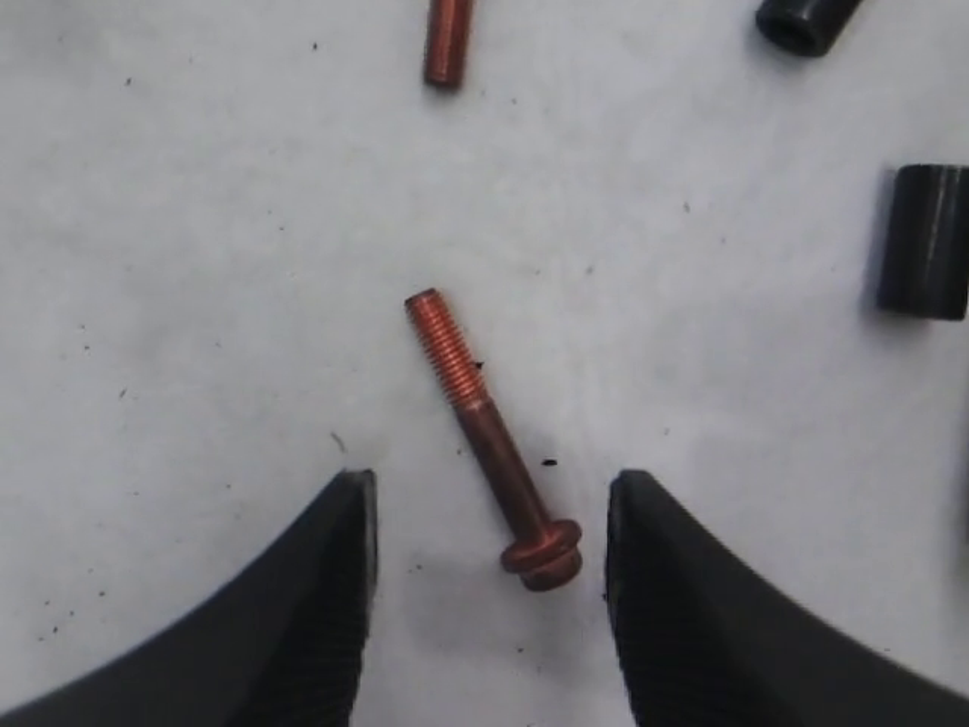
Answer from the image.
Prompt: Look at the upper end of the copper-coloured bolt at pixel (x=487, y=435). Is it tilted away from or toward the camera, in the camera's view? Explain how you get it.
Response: Ends: upper (x=420, y=292); lower (x=559, y=586)
Axis, lower to upper (right, down, forward): (-0.43, -0.90, -0.10)
Result: toward

